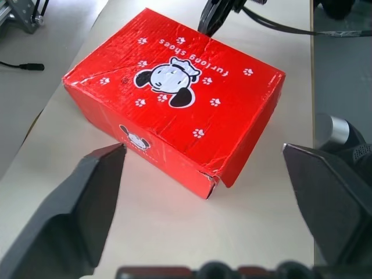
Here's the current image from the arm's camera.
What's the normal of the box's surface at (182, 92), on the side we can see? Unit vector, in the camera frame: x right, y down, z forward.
(-0.01, -0.44, -0.90)
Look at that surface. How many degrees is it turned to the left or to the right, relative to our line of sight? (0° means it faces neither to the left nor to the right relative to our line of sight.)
Left by 1°
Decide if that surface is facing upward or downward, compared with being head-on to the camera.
Up
